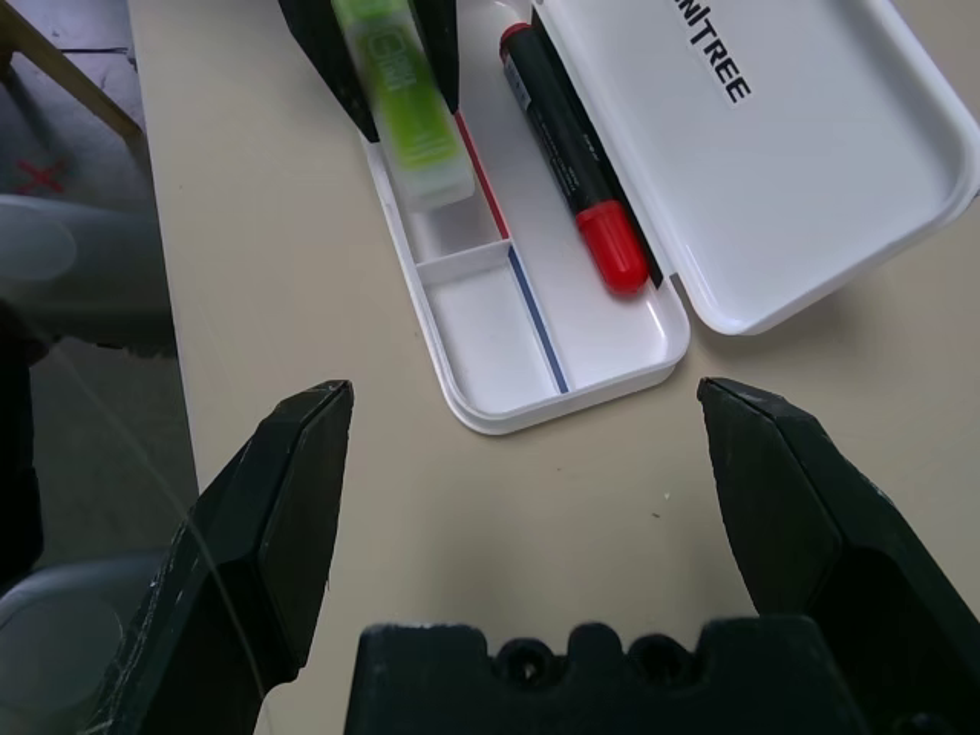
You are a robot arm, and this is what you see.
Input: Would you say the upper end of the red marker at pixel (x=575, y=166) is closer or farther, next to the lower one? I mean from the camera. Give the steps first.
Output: Ends: upper (x=508, y=28); lower (x=635, y=293)
Axis, lower to upper (right, down, forward): (-0.33, -0.90, 0.29)
Result: Farther
